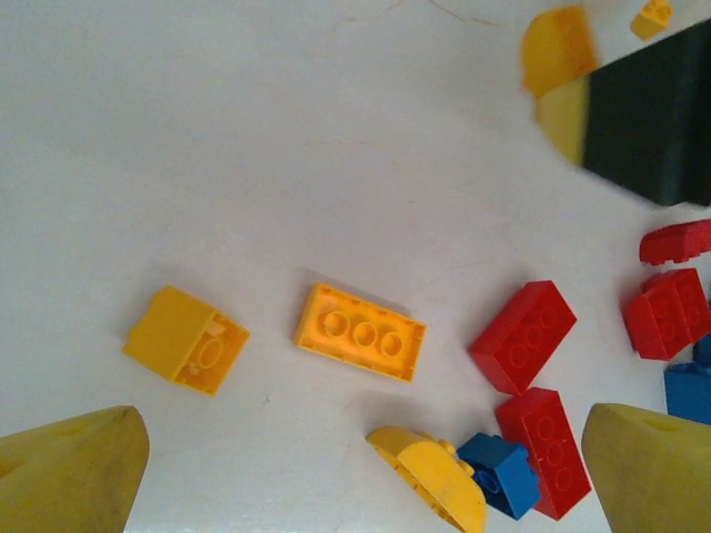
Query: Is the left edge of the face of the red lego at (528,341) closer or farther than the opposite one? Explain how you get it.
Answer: Normal (right, down, forward): (0.39, -0.13, -0.91)
Result: Closer.
